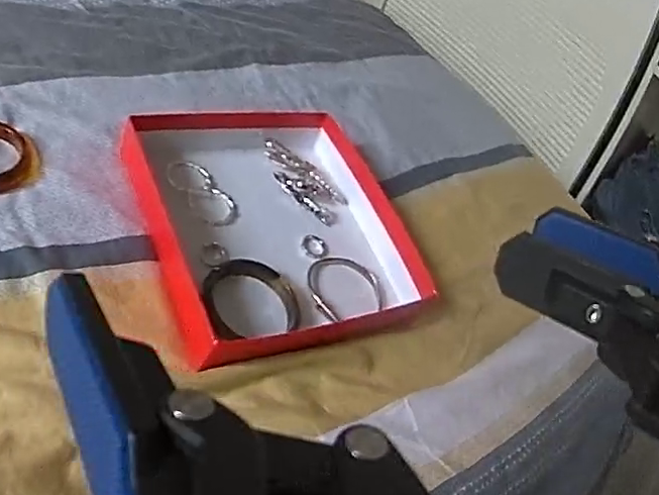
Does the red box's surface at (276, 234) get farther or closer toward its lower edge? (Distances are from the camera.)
Closer
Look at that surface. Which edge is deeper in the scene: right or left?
Right
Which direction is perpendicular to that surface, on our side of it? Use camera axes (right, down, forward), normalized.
x=0.46, y=-0.62, z=-0.64
